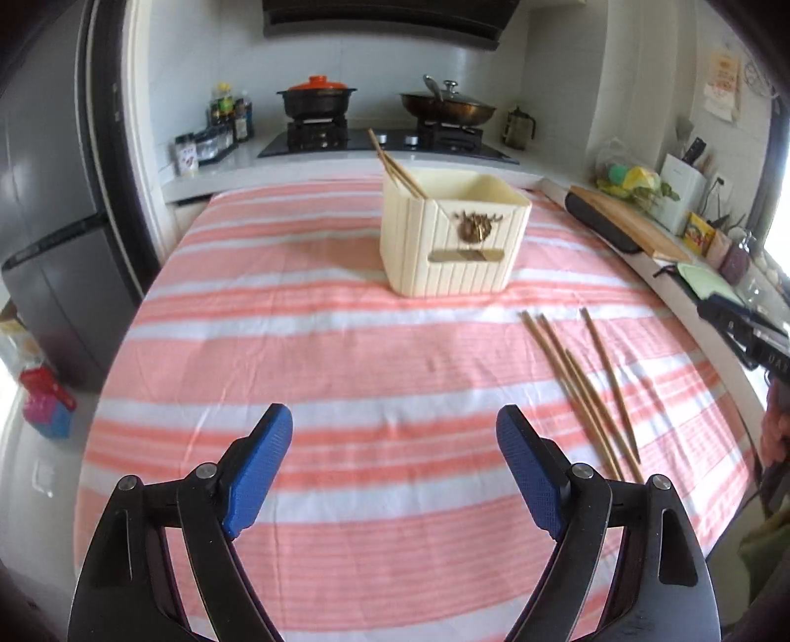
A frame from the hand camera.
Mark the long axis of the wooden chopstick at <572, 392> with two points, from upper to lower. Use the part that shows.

<522, 312> and <614, 474>

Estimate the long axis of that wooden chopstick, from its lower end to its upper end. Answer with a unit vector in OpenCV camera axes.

[-0.21, -0.68, 0.70]

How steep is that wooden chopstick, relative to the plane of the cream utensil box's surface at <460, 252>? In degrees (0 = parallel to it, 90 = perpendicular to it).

89°

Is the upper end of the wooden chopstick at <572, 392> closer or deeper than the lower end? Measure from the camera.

deeper

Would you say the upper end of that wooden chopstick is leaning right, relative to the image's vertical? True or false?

false

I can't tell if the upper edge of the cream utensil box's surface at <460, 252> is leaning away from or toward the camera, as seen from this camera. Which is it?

toward

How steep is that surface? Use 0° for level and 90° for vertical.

90°

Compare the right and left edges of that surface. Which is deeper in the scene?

right

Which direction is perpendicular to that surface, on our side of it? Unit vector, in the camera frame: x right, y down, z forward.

[0.19, 0.69, -0.70]

